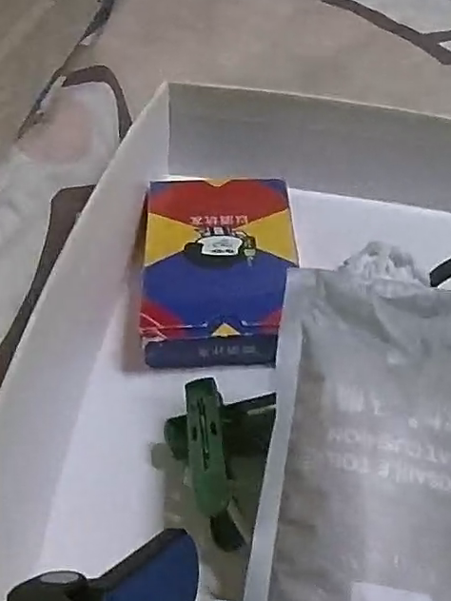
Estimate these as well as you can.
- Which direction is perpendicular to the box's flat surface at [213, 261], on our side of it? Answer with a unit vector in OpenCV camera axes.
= [0.00, -0.71, -0.70]
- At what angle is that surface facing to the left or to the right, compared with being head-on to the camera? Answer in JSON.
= {"direction": "none", "degrees": 0}
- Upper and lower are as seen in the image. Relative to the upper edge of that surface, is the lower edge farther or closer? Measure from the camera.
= closer
